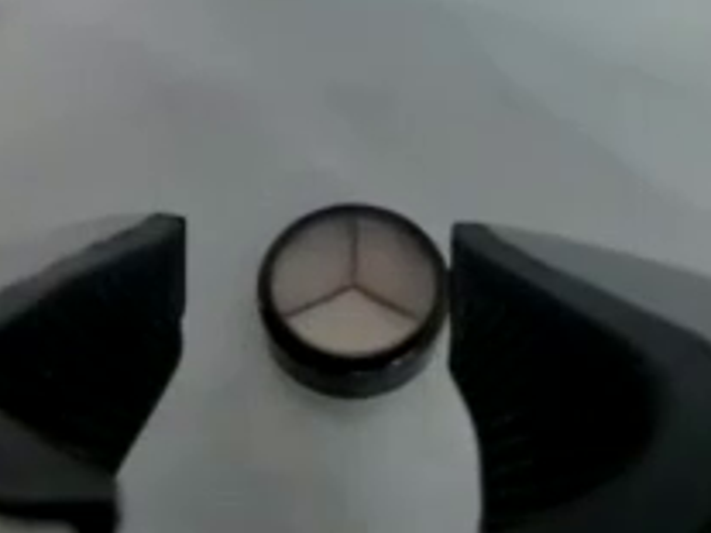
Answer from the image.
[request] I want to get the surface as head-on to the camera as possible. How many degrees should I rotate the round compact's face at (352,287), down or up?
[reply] Turn it 28 deg down
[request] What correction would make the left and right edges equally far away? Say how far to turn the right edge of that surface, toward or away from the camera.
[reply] 0 deg
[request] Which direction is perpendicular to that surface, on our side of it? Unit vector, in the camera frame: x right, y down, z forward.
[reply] (0.00, -0.50, -0.86)
